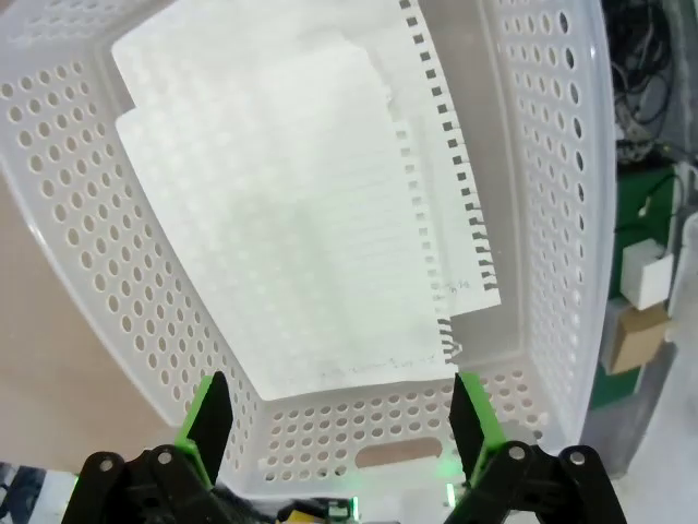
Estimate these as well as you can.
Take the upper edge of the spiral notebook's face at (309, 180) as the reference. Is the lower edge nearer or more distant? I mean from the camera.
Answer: More distant
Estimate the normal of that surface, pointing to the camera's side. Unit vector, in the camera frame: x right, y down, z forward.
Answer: [-0.03, 0.52, -0.85]
